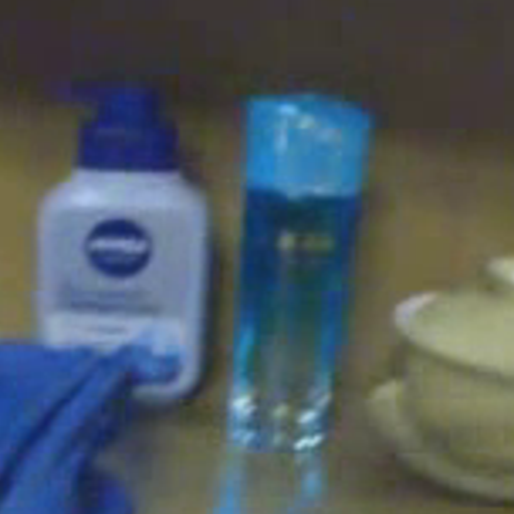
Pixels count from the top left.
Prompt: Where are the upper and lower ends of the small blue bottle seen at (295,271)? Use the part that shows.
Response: (312,97) and (277,447)

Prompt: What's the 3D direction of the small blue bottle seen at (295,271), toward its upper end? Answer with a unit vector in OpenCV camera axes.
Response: x=0.06, y=-0.92, z=-0.38

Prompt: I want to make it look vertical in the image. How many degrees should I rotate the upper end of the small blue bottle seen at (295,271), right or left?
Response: Turn it 6° left

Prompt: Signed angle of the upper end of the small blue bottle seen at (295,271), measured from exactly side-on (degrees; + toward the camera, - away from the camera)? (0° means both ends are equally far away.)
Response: 24

